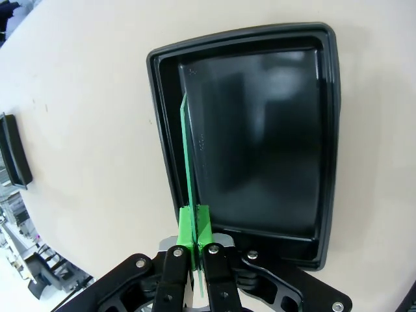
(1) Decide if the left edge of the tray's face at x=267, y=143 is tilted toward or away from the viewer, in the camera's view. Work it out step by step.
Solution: Normal (right, down, forward): (-0.44, 0.33, -0.84)
Result: Away from the viewer.
